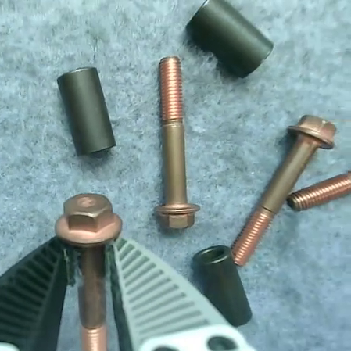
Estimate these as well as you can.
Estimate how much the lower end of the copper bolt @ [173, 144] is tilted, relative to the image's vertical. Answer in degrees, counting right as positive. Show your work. Ends: lower [176, 228]; upper [170, 56]
Result: 2
